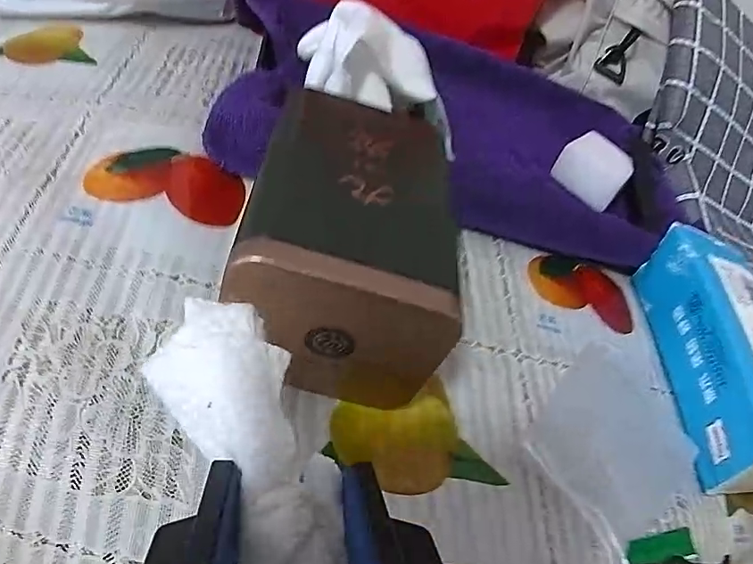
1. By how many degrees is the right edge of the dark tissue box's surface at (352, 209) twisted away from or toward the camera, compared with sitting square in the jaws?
11 deg away from the camera.
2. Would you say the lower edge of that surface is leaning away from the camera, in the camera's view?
No.
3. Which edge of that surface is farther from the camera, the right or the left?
The right edge.
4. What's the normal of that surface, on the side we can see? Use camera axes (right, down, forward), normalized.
(0.32, -0.64, -0.70)
